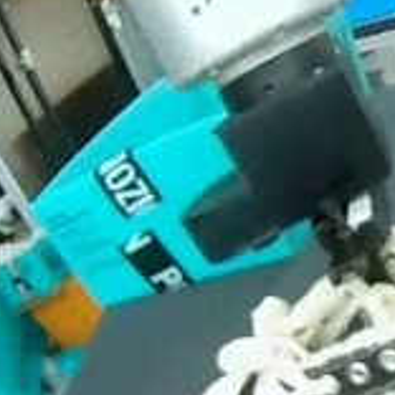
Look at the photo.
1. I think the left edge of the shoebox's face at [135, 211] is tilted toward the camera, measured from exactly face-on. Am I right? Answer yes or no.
No.
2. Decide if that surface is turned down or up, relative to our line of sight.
Down.
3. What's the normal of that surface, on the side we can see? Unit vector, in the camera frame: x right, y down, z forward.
x=-0.38, y=0.54, z=-0.75
